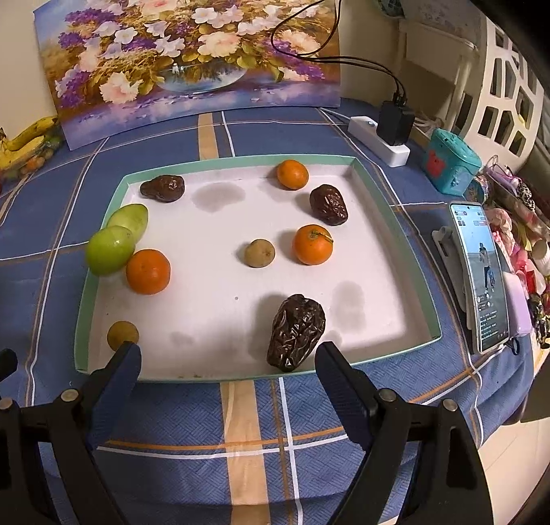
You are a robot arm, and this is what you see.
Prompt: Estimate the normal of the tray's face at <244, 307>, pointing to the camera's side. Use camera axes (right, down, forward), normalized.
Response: (0.07, -0.54, -0.84)

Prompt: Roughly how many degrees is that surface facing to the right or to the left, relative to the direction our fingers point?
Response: 8° left

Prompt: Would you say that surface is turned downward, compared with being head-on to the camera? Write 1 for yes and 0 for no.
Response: 0

